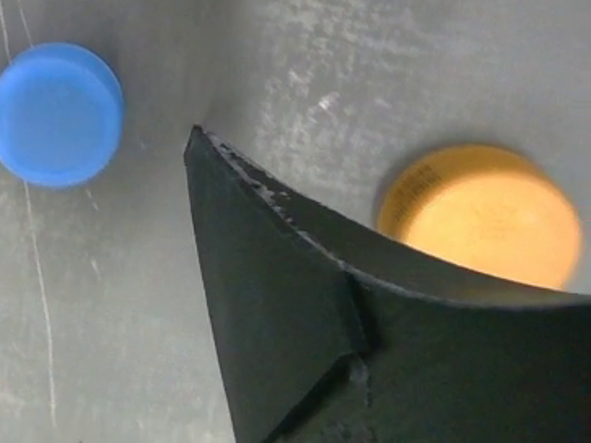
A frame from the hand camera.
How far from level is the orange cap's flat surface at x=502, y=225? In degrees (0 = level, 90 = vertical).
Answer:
2°
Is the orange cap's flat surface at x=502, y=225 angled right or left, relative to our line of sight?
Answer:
right
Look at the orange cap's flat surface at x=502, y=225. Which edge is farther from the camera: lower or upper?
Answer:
lower
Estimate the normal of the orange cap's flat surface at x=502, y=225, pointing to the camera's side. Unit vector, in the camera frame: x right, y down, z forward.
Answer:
[0.19, 0.46, -0.87]
